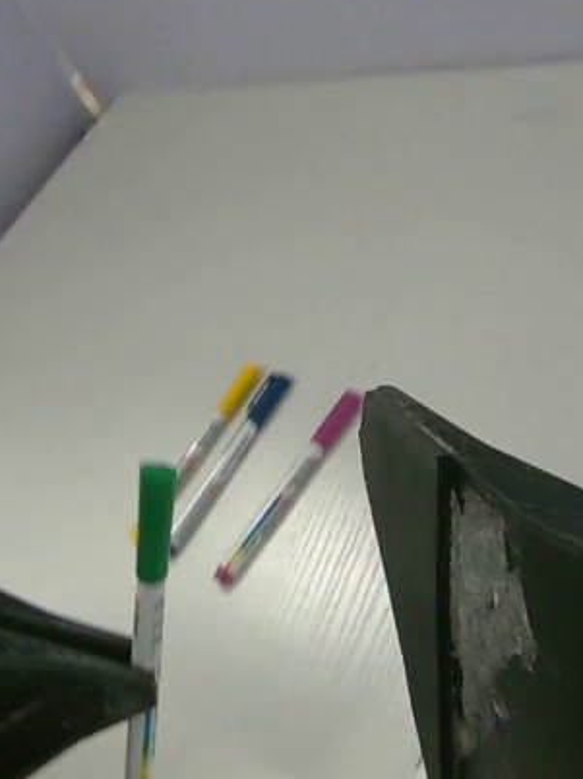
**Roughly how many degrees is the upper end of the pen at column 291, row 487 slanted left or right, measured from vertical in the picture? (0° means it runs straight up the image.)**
35° right.

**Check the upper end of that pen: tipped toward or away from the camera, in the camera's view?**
Away.

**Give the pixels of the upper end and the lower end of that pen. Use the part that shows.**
column 357, row 392 and column 223, row 585

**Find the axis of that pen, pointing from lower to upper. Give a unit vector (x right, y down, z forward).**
[0.56, -0.77, 0.29]

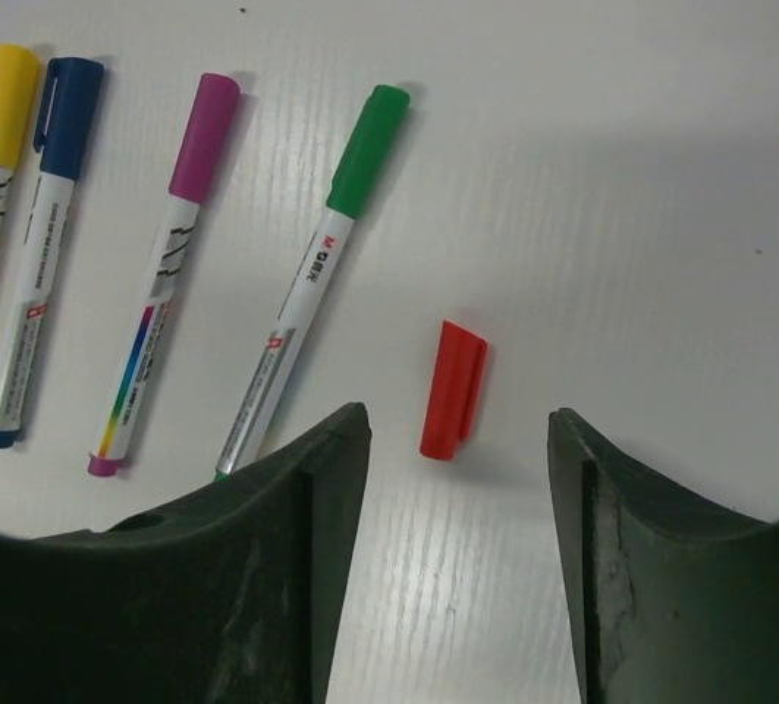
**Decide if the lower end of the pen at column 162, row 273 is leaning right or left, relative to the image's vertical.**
Left.

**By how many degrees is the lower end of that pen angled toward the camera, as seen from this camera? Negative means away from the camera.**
-6

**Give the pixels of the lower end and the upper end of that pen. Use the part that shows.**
column 102, row 476 and column 222, row 74

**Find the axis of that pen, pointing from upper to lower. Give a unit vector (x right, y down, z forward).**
[-0.30, 0.95, 0.11]

